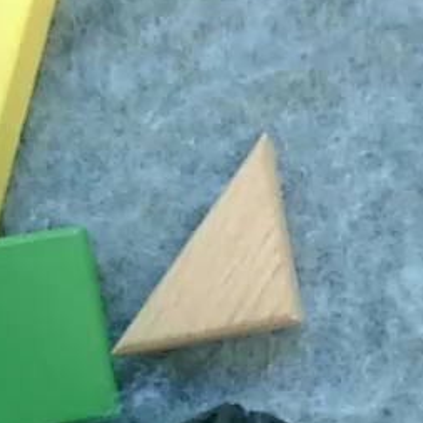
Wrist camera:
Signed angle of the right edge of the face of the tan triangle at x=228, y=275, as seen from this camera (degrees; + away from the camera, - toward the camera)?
-13
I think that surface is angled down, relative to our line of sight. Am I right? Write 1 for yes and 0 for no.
0
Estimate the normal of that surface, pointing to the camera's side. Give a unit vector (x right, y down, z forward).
x=-0.25, y=-0.23, z=-0.94
